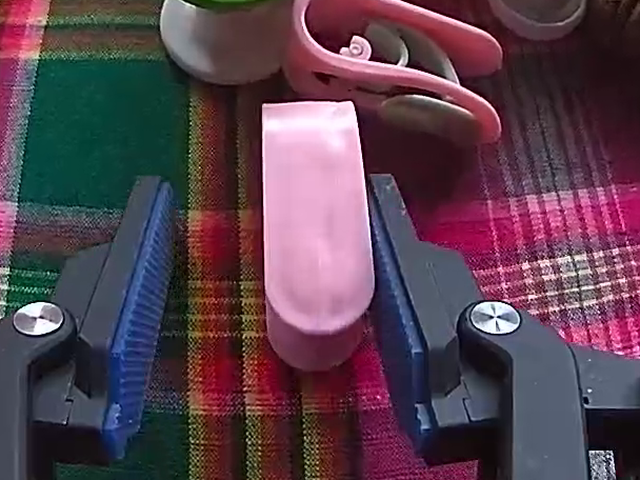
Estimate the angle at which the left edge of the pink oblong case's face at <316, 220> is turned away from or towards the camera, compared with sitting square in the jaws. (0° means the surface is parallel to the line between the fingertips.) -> 1° away from the camera.
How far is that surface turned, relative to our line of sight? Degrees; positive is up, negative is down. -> 19
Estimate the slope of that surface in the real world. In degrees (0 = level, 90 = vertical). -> 1°.
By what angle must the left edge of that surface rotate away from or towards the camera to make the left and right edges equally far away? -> Turn it 4° away from the camera.
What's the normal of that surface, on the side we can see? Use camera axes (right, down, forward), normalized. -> [0.07, -0.30, -0.95]
